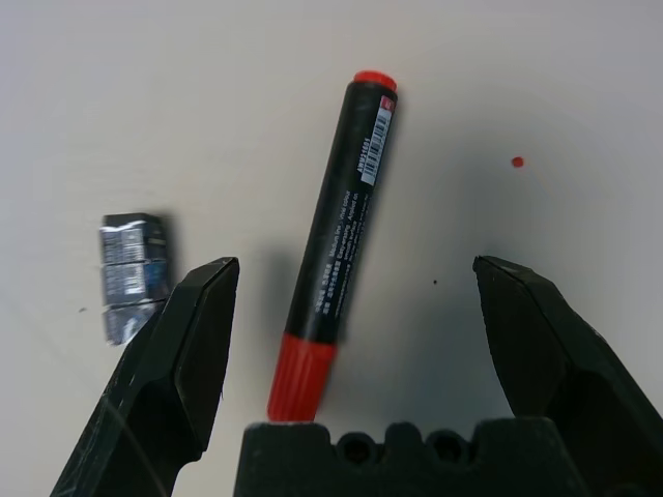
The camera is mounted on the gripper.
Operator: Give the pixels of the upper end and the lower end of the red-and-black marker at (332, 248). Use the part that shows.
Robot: (378, 72) and (285, 423)
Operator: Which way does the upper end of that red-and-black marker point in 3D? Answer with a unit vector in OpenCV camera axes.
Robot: [0.25, -0.97, 0.05]
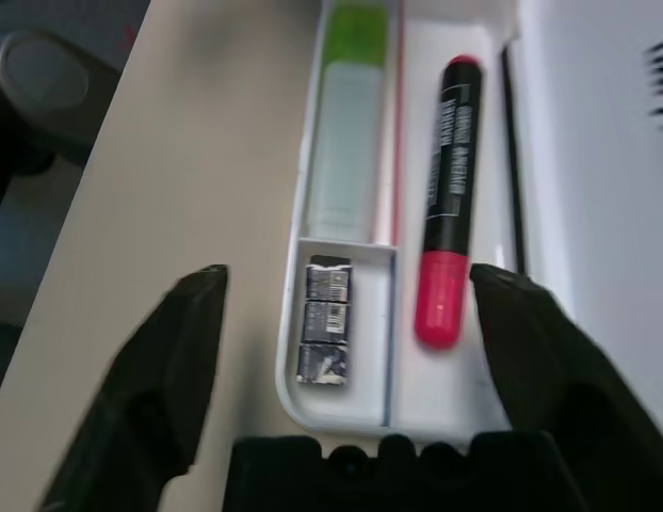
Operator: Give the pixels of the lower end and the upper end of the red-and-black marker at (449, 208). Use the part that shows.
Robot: (436, 348) and (463, 55)
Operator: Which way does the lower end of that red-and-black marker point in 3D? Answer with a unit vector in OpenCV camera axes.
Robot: [-0.17, 0.94, -0.30]
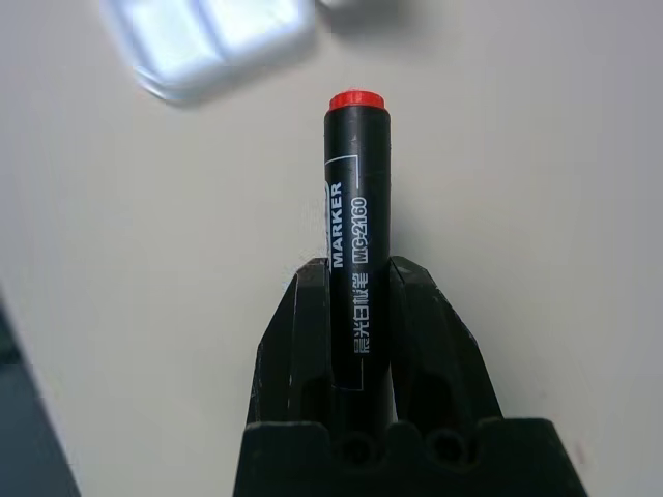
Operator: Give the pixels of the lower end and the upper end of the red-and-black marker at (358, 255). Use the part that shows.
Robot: (361, 422) and (355, 90)
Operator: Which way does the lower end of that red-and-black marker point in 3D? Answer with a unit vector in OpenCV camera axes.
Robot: [0.02, 1.00, -0.03]
